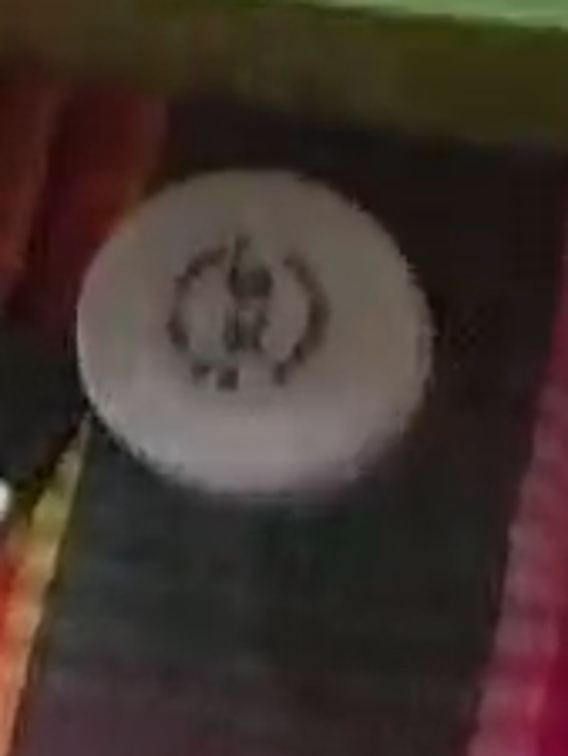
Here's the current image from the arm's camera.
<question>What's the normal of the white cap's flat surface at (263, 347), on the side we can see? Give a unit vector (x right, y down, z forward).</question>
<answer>x=-0.18, y=-0.20, z=-0.96</answer>
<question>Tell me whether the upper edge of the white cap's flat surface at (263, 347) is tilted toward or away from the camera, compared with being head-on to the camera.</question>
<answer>away</answer>
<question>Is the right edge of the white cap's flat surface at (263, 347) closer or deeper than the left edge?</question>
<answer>closer</answer>
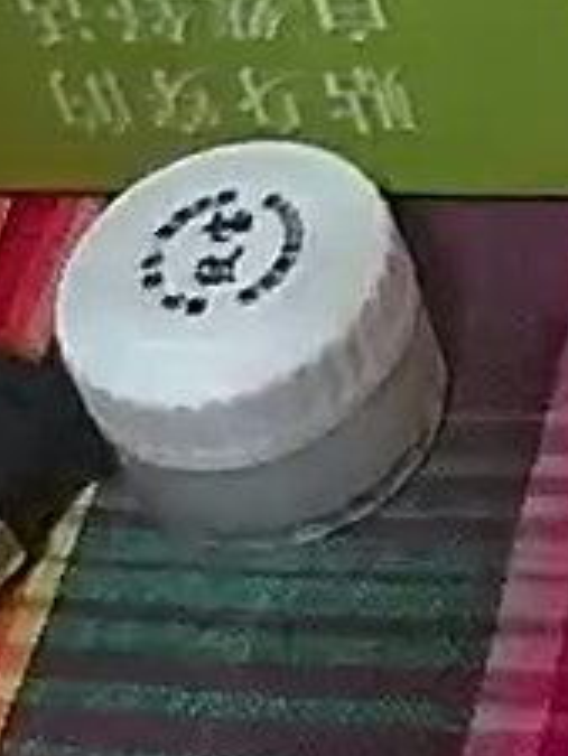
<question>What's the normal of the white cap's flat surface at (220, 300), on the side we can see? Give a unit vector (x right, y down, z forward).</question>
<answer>x=-0.30, y=-0.62, z=-0.73</answer>
